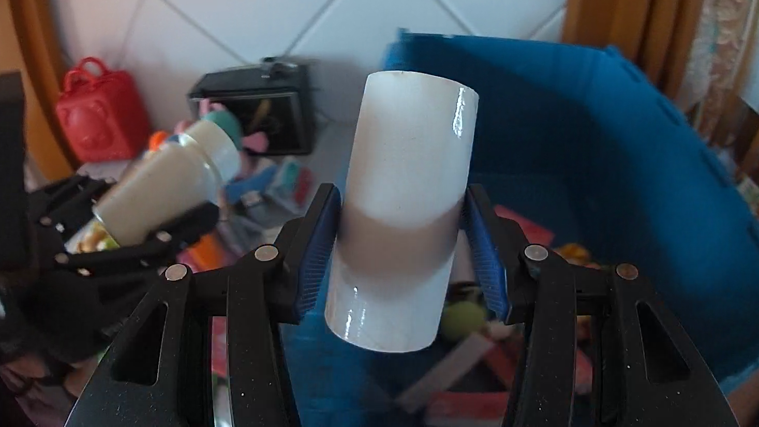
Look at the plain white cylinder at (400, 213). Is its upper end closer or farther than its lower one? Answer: closer
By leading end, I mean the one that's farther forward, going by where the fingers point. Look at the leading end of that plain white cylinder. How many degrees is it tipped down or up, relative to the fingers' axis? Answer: up by 65°
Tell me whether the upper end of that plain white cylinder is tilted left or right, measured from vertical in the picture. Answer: right
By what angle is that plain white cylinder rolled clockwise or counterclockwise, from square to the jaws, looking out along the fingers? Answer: clockwise by 10°
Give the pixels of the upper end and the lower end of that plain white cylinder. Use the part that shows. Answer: (422, 73) and (376, 350)
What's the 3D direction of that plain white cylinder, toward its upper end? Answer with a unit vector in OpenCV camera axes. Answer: (0.16, -0.98, -0.16)
